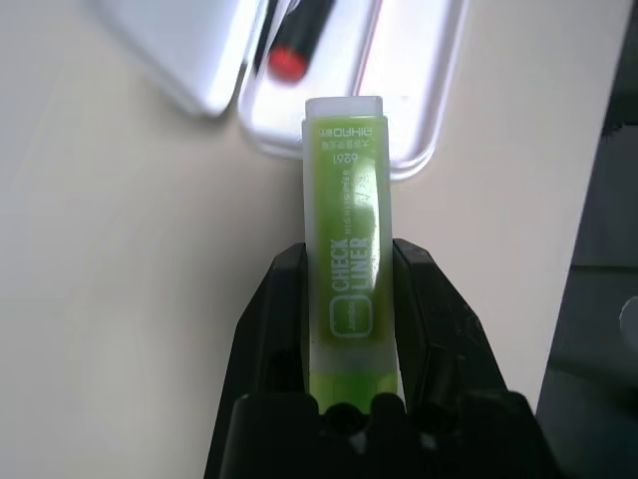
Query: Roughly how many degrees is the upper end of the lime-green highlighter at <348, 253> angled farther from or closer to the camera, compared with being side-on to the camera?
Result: 0°
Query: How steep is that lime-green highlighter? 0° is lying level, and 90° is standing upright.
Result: 5°
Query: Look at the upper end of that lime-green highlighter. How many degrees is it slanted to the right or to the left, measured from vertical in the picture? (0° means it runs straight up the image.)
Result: 3° left
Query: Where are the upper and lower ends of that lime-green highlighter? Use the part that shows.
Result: <341, 96> and <355, 412>
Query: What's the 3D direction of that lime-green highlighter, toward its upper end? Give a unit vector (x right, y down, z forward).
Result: (-0.04, -1.00, 0.04)
